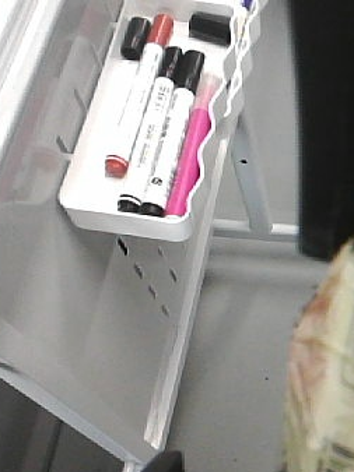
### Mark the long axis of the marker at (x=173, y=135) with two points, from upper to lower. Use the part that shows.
(x=195, y=49) and (x=152, y=216)

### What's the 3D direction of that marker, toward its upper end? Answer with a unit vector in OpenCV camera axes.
[0.21, -0.84, 0.50]

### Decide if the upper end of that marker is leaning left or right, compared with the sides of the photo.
Right

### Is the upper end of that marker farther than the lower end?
Yes

